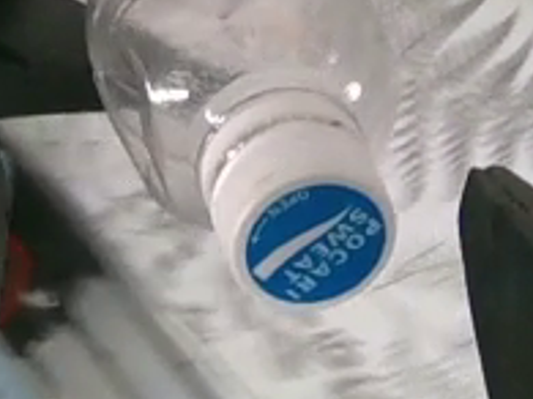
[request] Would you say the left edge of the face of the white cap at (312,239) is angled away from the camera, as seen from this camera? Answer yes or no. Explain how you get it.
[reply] Normal (right, down, forward): (0.21, 0.52, -0.83)
Result: No
